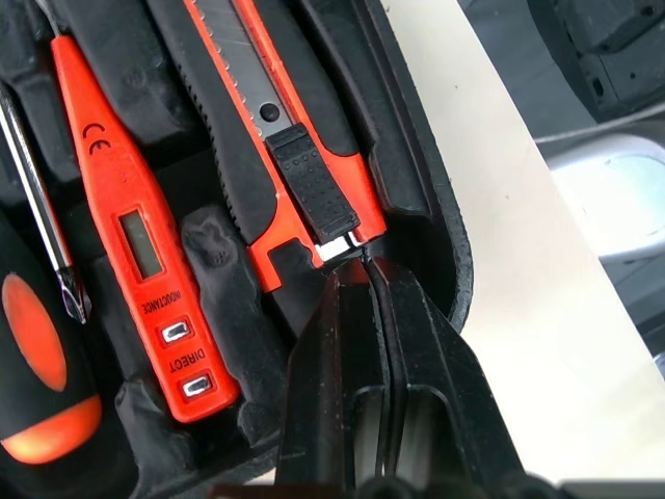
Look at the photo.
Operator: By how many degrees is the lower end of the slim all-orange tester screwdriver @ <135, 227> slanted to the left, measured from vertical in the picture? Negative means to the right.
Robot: -22
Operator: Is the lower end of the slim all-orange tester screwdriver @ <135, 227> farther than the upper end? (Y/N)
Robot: N
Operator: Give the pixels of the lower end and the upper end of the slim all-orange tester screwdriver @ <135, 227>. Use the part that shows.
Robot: <210, 413> and <45, 0>
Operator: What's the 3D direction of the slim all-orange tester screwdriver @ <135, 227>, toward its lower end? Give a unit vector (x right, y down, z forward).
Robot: (0.40, 0.91, -0.09)
